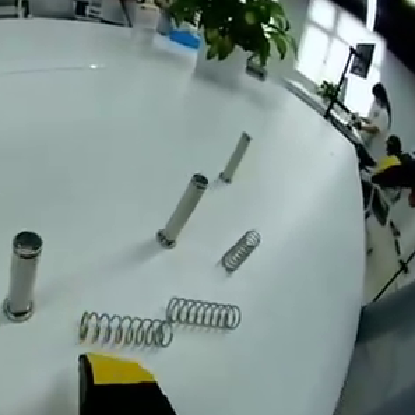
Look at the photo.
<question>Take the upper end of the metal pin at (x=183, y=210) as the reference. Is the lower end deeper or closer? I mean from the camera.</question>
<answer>Deeper.</answer>
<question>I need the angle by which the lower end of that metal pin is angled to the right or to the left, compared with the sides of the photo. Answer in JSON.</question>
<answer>{"direction": "left", "degrees": 31}</answer>
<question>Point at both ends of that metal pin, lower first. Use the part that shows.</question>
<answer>(x=162, y=245) and (x=203, y=175)</answer>
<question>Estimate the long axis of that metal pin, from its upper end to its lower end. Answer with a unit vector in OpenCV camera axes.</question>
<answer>[-0.48, 0.70, 0.53]</answer>
